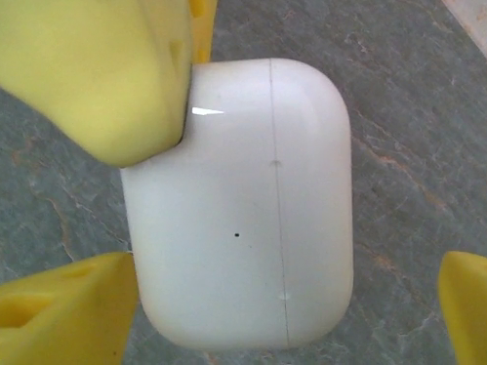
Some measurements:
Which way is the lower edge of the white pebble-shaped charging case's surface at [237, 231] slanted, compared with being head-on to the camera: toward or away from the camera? away
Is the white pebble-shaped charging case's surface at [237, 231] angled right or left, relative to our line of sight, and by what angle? left by 6°
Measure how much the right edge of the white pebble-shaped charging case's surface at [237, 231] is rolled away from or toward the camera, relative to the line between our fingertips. away by 1°
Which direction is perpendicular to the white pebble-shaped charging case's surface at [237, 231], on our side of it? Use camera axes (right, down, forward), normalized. x=-0.09, y=0.27, z=-0.96
